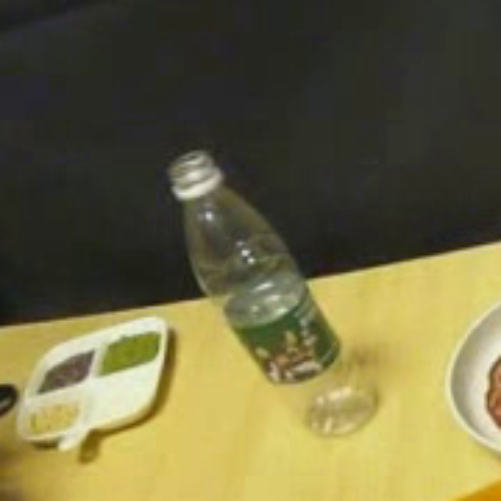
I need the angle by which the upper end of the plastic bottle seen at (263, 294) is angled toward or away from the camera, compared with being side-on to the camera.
21° toward the camera.

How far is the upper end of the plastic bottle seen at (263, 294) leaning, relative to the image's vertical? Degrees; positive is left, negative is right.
33

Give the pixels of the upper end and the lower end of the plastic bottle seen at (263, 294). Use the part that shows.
(182, 155) and (358, 427)

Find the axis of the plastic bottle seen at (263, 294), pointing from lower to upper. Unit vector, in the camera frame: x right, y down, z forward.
(-0.46, -0.84, -0.30)

